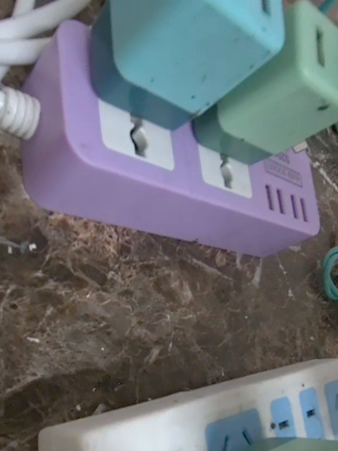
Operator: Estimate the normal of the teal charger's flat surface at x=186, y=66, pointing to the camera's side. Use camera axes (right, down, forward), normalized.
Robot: (0.08, 0.94, -0.34)
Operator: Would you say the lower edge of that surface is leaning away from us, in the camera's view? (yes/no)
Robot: yes
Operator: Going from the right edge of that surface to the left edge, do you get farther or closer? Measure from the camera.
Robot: closer
